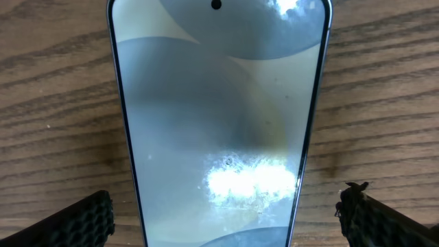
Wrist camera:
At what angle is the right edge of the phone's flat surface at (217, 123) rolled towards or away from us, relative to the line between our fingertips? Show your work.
Normal (right, down, forward): (-0.03, 0.38, -0.93)
Line between the fingertips: (1.00, 0.01, 0.00)
Result: 1° towards us
